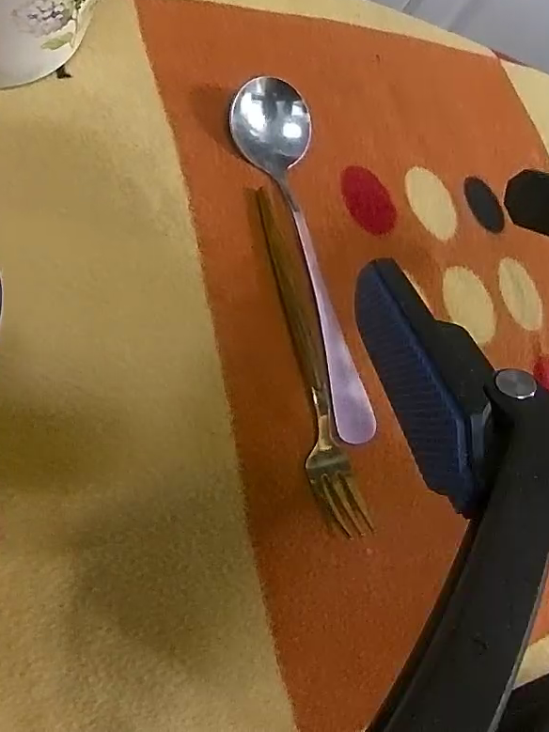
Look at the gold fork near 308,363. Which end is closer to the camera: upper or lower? The lower end.
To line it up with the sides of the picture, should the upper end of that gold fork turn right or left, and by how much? Turn it 14° right.
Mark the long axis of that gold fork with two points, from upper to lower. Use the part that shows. 262,186 and 348,539
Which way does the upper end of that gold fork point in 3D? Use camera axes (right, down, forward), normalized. x=-0.22, y=-0.96, z=0.16
